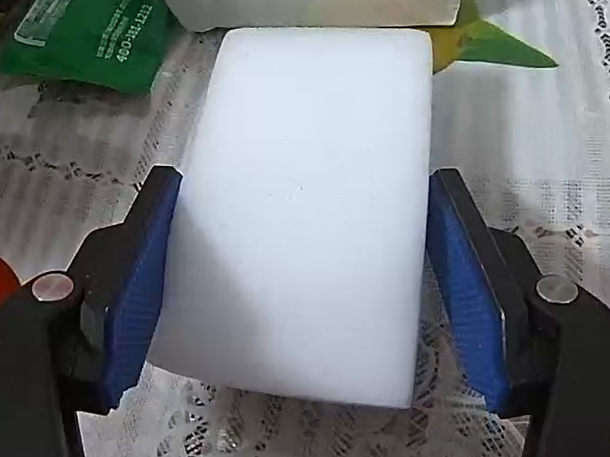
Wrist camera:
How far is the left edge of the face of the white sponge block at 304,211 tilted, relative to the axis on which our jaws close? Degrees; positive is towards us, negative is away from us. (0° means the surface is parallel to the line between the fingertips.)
-12
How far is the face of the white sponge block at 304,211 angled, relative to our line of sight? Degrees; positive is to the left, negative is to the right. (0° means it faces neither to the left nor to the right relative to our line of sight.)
12
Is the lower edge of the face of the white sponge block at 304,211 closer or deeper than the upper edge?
Closer
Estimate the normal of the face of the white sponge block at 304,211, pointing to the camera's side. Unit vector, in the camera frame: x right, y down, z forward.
(-0.20, -0.27, -0.94)
